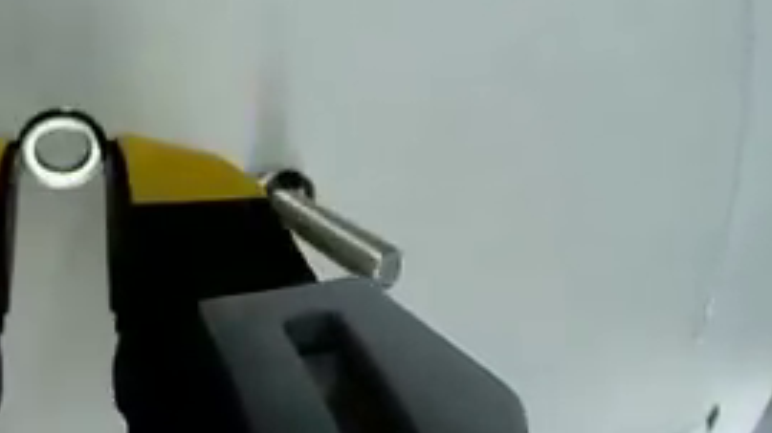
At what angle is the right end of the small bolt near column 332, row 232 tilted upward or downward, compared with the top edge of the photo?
Down by 37°
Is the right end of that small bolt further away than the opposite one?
No
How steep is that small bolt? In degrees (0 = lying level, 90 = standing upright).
88°
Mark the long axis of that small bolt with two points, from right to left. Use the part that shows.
column 398, row 281 and column 265, row 182
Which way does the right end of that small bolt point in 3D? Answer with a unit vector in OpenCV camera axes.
[0.52, 0.32, -0.79]
